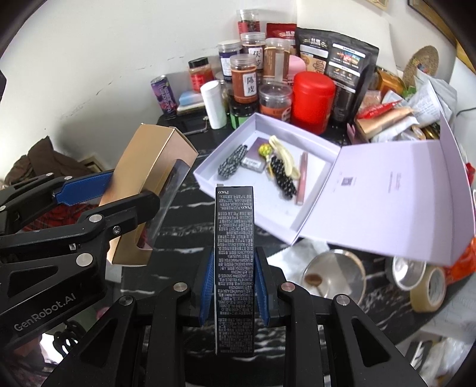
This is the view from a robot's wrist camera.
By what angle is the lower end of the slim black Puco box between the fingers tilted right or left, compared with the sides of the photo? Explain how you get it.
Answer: Ends: lower <234, 356>; upper <233, 186>
Result: Right by 1°.
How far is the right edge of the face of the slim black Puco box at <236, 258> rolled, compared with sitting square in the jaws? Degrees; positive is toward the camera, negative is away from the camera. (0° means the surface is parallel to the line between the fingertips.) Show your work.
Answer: Normal (right, down, forward): (-0.03, -0.34, -0.94)
Line between the fingertips: (1.00, 0.00, 0.02)
Result: 3
